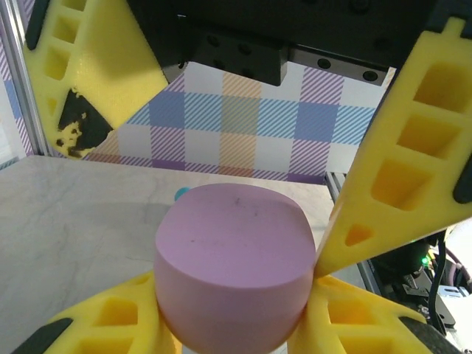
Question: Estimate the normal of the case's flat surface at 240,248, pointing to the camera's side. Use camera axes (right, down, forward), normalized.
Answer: (0.07, -0.90, -0.44)

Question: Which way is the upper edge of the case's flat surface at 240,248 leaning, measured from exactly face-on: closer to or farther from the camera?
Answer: Farther

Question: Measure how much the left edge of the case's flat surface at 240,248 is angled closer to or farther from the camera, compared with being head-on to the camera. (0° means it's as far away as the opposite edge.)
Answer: Closer by 7 deg

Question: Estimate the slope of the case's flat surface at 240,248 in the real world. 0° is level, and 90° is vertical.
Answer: 1 deg

